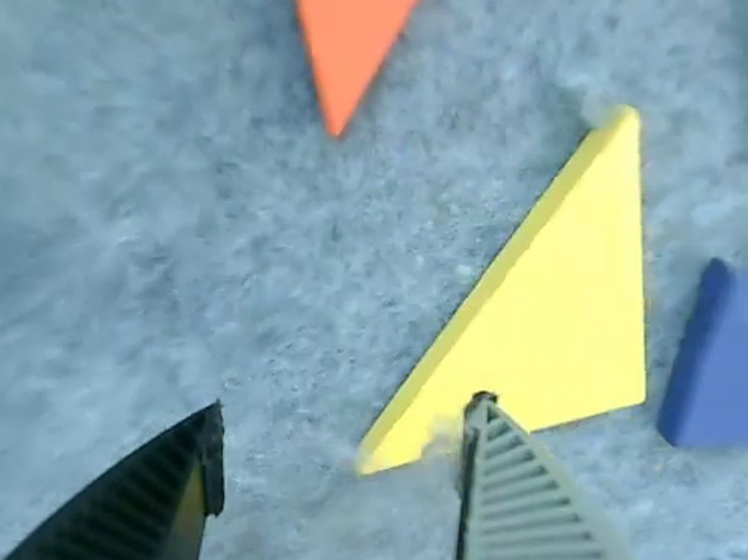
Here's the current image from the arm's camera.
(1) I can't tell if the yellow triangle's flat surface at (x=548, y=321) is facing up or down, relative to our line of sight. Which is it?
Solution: down
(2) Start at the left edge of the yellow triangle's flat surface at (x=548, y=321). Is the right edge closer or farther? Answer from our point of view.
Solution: farther
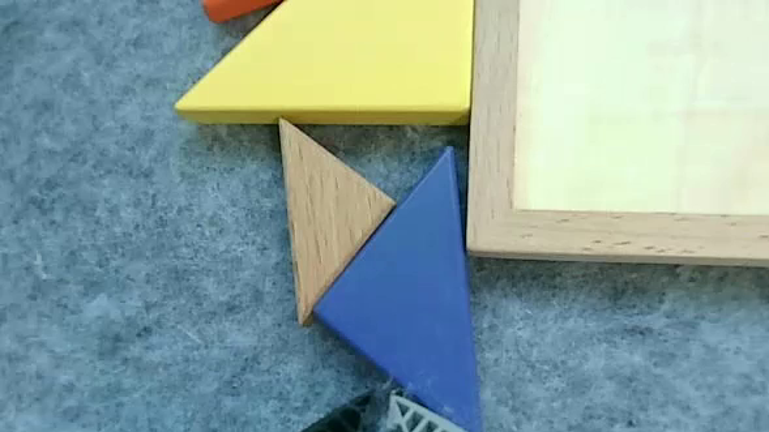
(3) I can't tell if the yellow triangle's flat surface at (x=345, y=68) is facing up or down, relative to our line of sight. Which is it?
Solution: up
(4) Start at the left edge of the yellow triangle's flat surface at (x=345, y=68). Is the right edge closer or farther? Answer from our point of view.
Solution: closer
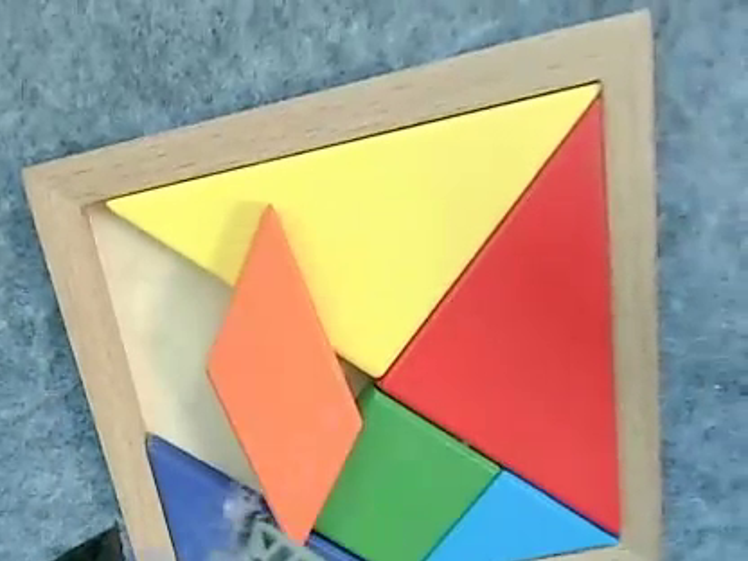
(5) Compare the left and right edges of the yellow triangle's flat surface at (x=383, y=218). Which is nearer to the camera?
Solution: the left edge
